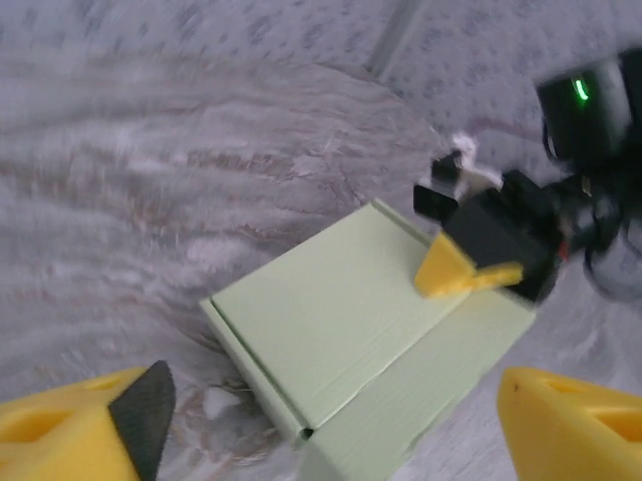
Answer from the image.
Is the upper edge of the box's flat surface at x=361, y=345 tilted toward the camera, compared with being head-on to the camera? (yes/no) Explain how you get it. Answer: Normal (right, down, forward): [0.04, -0.71, -0.71]
Result: No
